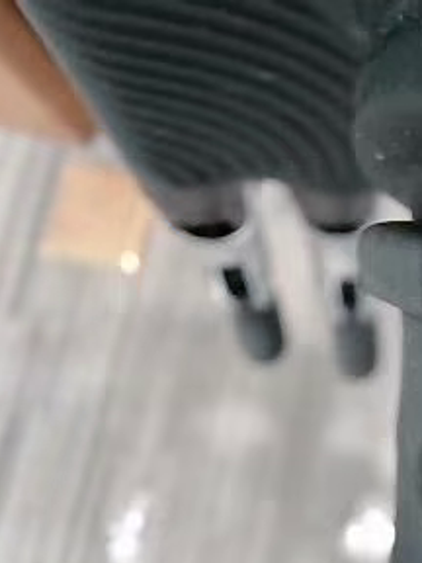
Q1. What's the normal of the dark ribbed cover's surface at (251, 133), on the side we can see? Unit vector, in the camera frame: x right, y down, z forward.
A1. x=-0.13, y=0.91, z=-0.40

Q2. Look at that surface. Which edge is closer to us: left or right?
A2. The right edge

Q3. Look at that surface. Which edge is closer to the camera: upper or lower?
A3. The upper edge

